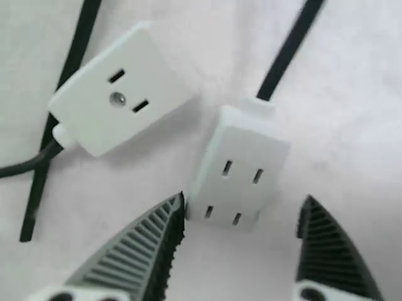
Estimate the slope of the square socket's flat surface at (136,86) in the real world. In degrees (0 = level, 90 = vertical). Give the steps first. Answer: Normal (right, down, forward): [-0.02, 0.46, -0.89]
Up: [0.02, 0.47, -0.88]
Result: 2 degrees.
